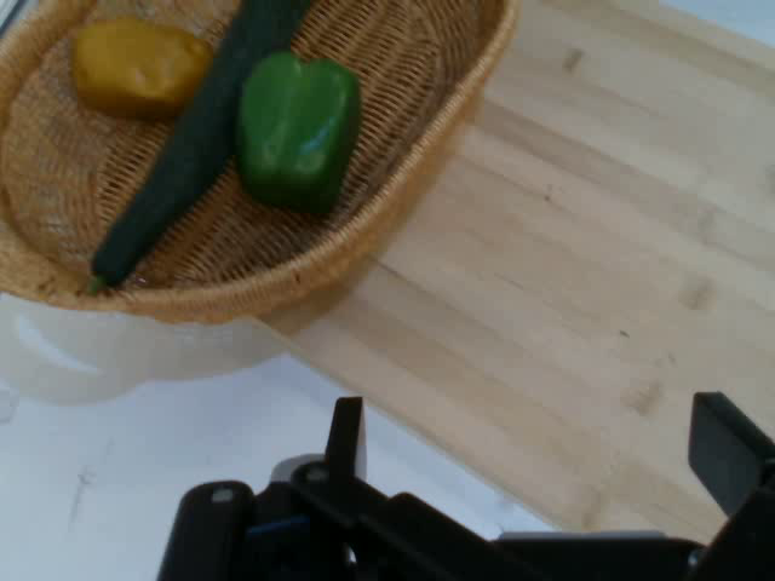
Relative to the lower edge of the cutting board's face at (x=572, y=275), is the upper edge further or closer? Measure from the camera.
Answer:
further
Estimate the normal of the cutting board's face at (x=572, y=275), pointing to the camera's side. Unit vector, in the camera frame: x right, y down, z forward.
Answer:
(-0.07, -0.41, -0.91)
